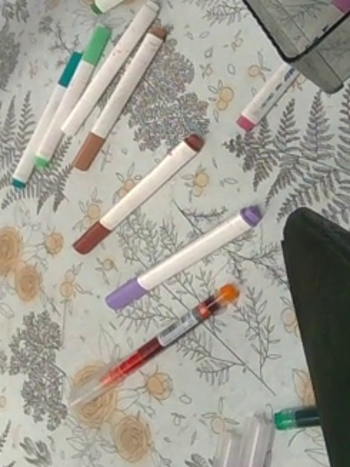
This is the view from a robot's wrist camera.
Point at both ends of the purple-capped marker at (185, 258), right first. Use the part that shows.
(261, 210) and (108, 305)
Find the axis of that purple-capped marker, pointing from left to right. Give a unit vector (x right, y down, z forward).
(0.76, -0.49, -0.44)
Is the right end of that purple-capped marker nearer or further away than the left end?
Nearer
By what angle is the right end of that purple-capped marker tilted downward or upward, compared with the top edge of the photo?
Up by 32°
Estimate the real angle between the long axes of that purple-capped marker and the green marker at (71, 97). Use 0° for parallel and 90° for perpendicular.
35°
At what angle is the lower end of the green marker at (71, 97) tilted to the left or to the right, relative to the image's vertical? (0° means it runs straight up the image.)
Left by 26°
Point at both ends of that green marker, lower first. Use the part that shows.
(37, 167) and (105, 26)
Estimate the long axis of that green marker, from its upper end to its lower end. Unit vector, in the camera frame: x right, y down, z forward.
(-0.44, 0.89, 0.12)
